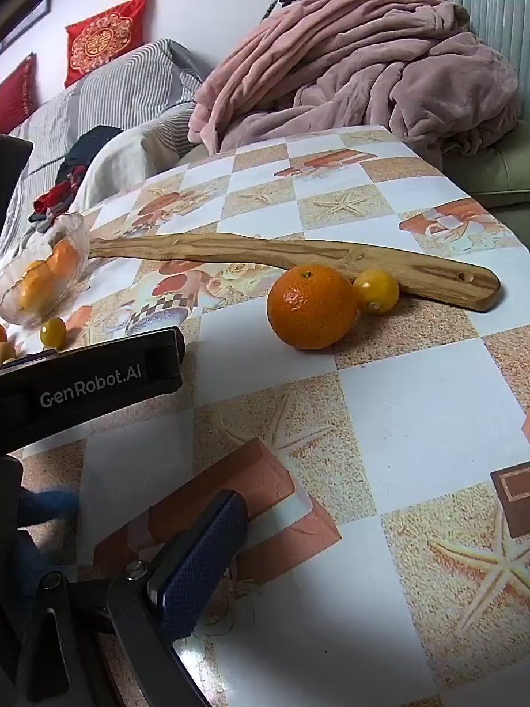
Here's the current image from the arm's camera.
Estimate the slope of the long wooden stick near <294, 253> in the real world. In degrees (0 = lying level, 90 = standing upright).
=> 0°
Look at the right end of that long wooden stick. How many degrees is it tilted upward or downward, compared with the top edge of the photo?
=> down by 6°
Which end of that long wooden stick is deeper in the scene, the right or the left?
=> left
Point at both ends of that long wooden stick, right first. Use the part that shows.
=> <500, 289> and <89, 249>
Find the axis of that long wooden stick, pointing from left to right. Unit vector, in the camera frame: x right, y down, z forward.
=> (0.81, 0.21, -0.54)
